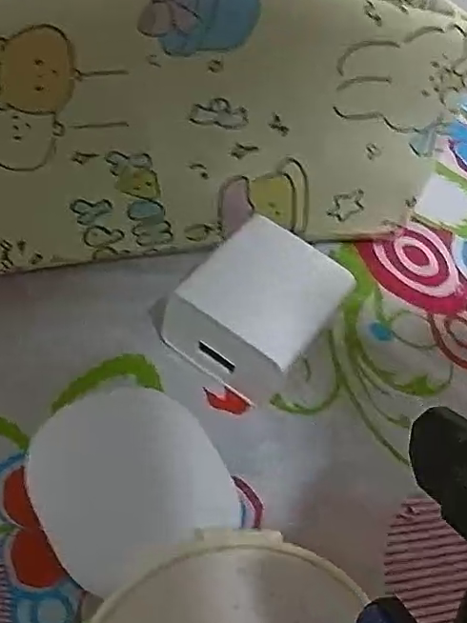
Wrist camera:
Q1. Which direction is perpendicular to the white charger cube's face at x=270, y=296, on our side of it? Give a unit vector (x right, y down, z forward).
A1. (0.22, -0.58, -0.78)

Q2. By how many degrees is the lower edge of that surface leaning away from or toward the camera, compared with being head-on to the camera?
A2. Toward by 39 degrees.

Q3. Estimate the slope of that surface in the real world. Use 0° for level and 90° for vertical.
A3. 3 degrees.

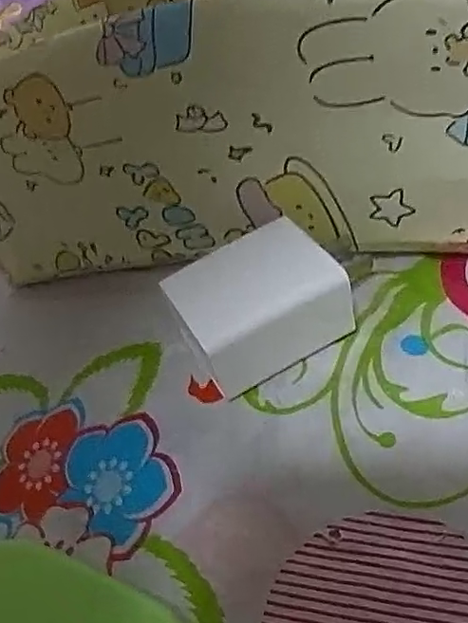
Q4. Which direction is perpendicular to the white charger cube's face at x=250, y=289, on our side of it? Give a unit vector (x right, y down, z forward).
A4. (-0.25, -0.67, -0.70)

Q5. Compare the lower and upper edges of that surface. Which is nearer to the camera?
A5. Lower.

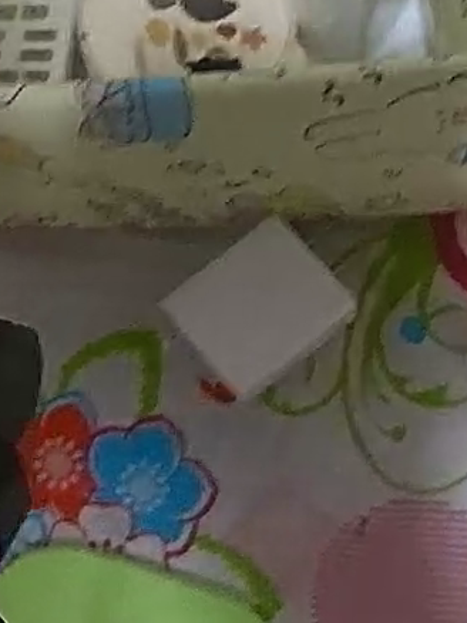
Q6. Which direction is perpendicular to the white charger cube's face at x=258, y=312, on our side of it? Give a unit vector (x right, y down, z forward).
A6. (-0.11, -0.19, -0.98)

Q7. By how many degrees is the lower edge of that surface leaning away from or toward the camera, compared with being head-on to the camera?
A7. Toward by 11 degrees.

